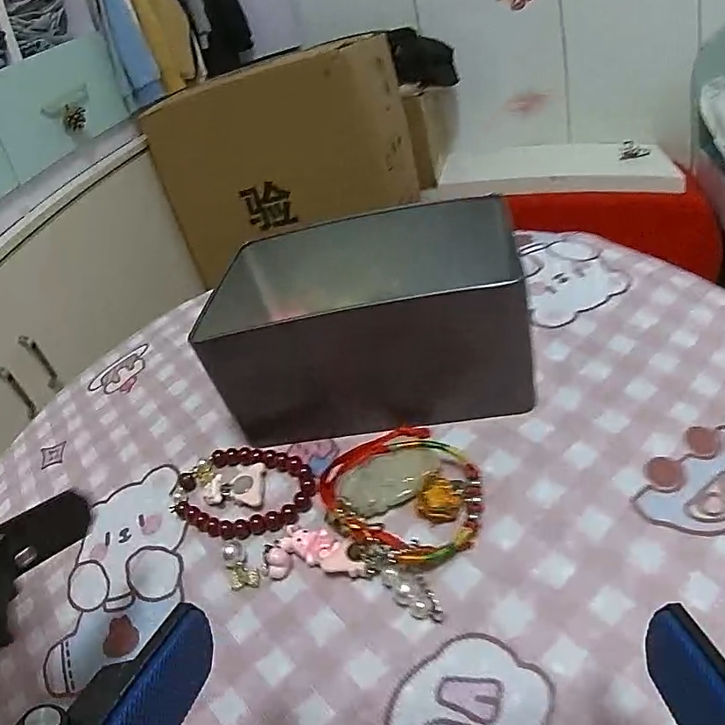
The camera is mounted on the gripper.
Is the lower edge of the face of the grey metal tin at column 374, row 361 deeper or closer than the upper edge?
Deeper.
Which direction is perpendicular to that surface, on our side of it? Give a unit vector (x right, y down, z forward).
[-0.09, 0.63, -0.77]
